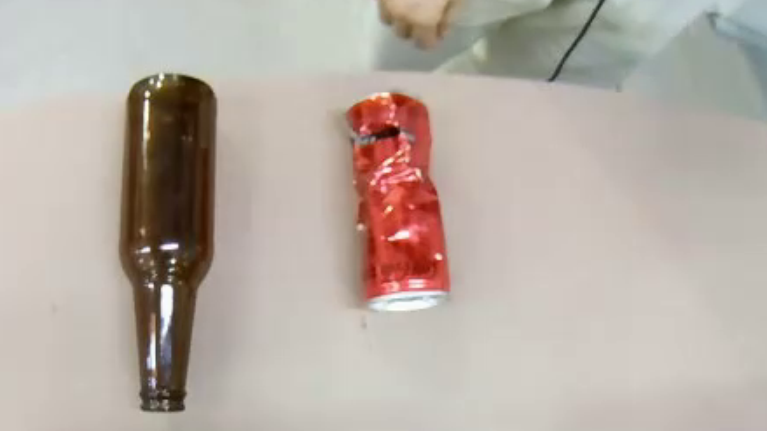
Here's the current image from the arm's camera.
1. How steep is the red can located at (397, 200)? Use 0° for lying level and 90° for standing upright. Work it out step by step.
Ends: upper (384, 93); lower (405, 308)
Axis, lower to upper (right, down, forward): x=-0.06, y=-0.91, z=0.41
Up: x=0.36, y=-0.31, z=-0.88
Result: 6°
